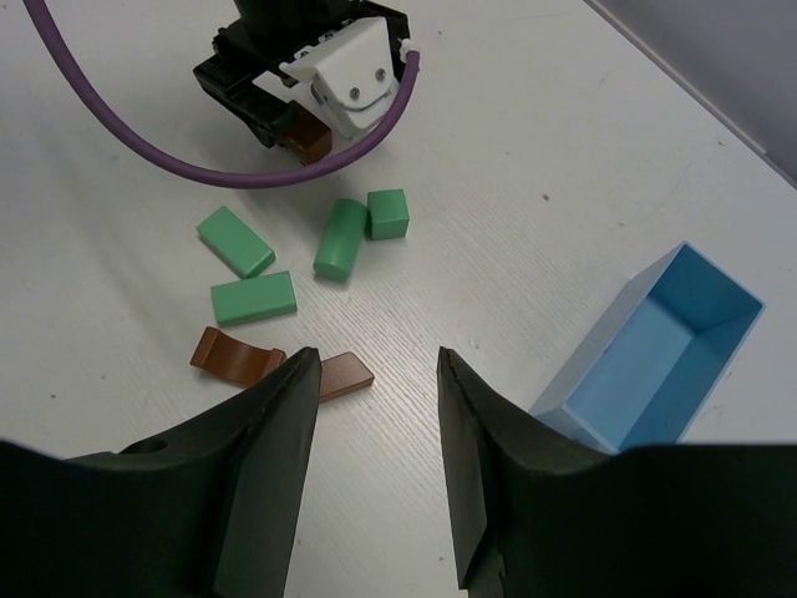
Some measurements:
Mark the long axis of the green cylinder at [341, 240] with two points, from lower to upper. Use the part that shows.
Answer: [330, 279] and [353, 200]
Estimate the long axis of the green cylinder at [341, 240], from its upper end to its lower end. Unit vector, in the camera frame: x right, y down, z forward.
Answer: [-0.21, 0.92, -0.34]
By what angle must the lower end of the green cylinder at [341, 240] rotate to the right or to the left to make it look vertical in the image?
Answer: Turn it to the right by 16 degrees
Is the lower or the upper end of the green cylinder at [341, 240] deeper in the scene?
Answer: The upper end
